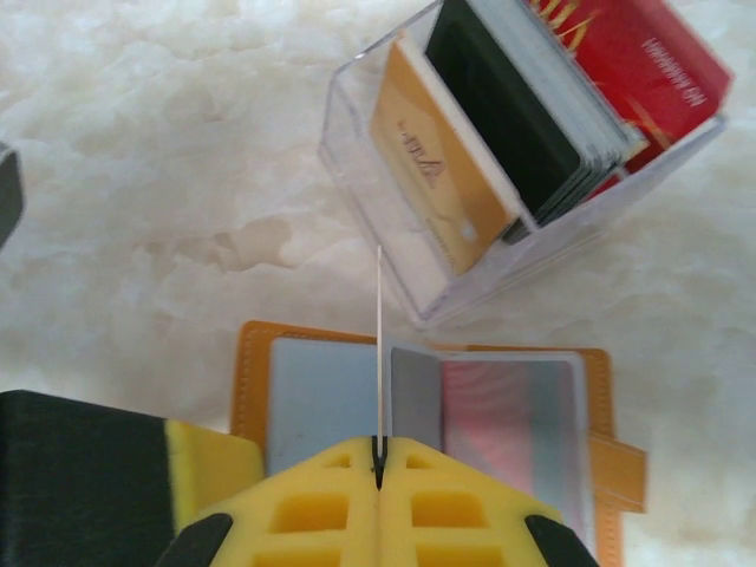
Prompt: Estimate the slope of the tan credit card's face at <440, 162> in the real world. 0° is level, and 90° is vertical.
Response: 69°.

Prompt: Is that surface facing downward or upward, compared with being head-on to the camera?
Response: Down.

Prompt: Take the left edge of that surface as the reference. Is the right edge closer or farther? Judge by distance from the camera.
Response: Closer.

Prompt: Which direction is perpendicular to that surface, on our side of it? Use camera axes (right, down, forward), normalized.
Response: [-0.87, 0.35, -0.35]

